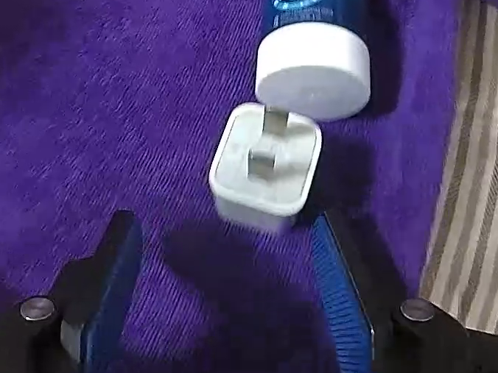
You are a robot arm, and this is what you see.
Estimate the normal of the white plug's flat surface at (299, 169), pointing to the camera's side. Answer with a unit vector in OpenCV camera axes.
(-0.06, -0.22, -0.97)
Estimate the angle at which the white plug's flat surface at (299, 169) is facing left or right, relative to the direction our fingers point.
left by 8 degrees
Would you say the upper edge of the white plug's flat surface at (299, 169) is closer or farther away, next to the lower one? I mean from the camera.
farther away
